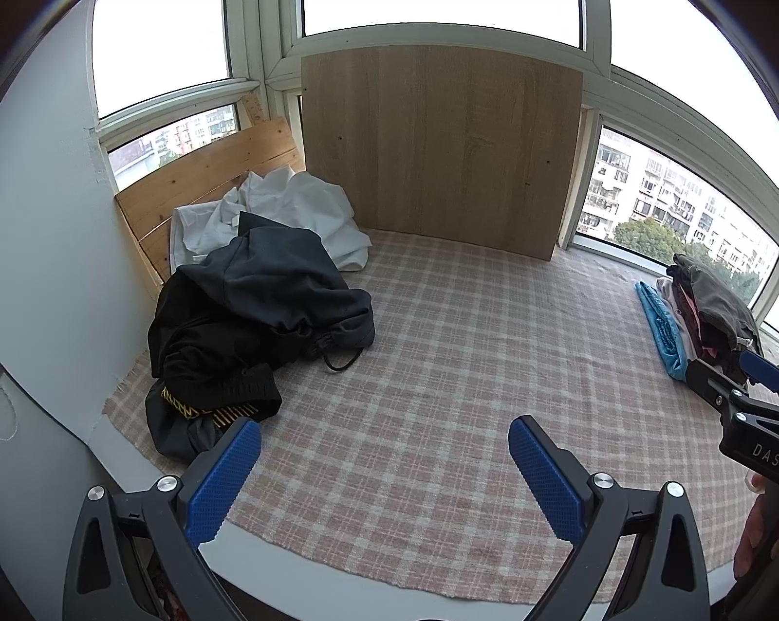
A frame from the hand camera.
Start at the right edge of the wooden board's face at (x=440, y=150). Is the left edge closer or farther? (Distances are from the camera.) farther
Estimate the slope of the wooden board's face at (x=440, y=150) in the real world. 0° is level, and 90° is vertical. 83 degrees
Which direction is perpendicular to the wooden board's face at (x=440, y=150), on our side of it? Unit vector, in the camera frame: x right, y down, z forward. x=-0.30, y=0.57, z=-0.77
